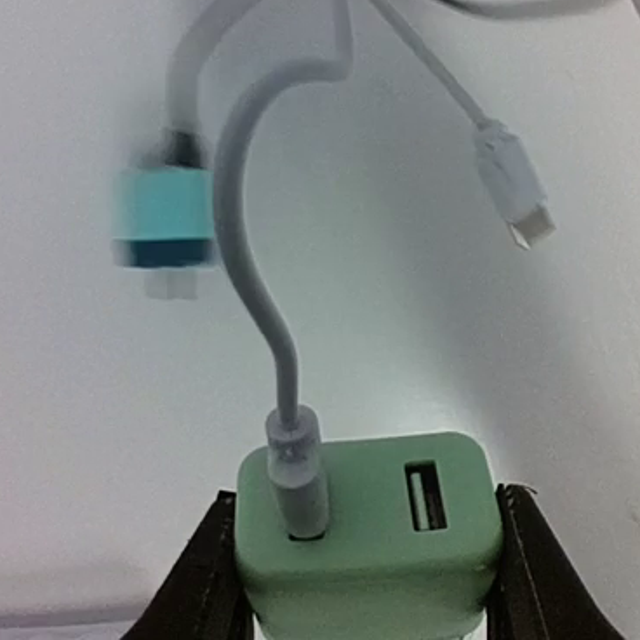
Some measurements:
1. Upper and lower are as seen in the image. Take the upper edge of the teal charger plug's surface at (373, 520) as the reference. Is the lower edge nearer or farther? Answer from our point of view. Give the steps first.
Normal (right, down, forward): x=-0.07, y=-0.64, z=-0.77
Result: Nearer.
